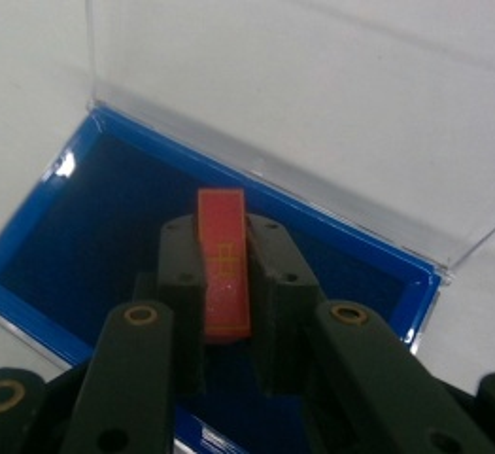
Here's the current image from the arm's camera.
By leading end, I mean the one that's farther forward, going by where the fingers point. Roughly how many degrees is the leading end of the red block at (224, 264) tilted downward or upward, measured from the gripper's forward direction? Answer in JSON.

{"direction": "up", "degrees": 49}

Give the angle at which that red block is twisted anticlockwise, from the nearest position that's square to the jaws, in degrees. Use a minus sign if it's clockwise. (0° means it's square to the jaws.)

1

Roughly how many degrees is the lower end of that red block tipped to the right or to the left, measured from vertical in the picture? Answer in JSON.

{"direction": "right", "degrees": 3}

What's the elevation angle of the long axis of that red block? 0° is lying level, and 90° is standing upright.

4 degrees

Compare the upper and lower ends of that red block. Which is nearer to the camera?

the lower end

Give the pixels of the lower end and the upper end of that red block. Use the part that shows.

(229, 343) and (220, 188)

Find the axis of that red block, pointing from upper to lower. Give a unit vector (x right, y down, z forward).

(0.07, 0.92, -0.39)

